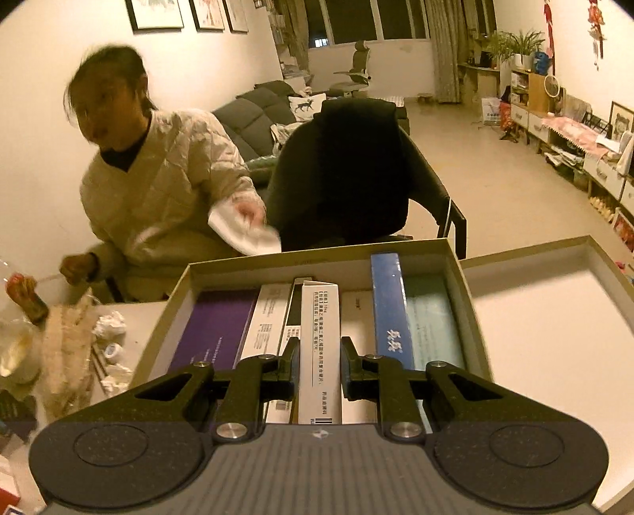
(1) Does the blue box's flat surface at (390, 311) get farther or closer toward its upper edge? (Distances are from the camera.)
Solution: Farther.
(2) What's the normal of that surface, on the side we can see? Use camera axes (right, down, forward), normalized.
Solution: (-0.27, -0.75, -0.61)
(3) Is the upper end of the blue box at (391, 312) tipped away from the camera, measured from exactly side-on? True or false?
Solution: True.
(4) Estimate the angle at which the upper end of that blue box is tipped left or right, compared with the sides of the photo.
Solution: Left by 6 degrees.
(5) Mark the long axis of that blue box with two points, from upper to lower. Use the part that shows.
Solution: (384, 252) and (397, 371)
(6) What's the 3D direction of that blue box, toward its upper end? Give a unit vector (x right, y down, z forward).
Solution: (0.08, -0.64, 0.76)
